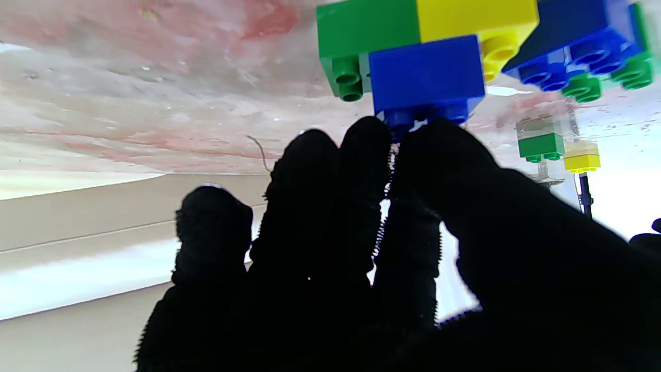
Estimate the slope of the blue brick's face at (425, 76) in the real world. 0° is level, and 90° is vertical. 83°.
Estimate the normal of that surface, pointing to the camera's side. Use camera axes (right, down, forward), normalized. [-0.17, 0.02, -0.98]
